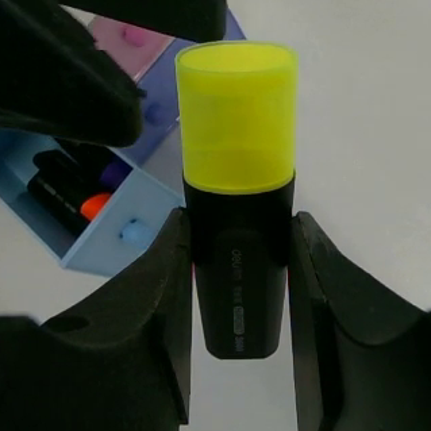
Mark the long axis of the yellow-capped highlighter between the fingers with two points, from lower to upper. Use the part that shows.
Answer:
[243, 357] and [235, 41]
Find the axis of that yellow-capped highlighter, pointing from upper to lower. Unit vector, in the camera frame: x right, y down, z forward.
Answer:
(0.05, 0.81, 0.59)
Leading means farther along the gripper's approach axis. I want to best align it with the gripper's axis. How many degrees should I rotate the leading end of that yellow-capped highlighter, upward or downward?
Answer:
turn it 70° down
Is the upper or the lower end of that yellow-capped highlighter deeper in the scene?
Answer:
lower
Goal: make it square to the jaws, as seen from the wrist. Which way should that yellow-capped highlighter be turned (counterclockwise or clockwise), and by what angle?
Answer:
0°
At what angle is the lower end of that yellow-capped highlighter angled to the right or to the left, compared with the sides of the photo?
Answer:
1° right
